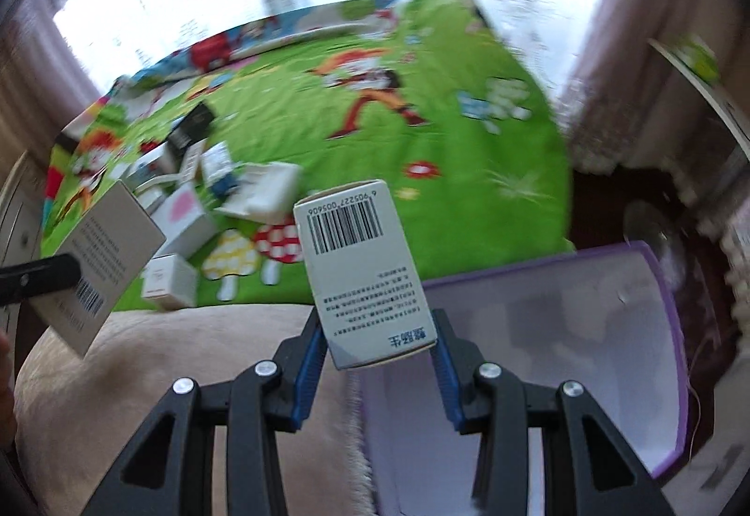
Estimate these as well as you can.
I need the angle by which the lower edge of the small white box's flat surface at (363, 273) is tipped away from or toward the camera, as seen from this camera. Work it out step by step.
Normal (right, down, forward): [-0.06, -0.14, -0.99]
Result: 5° toward the camera
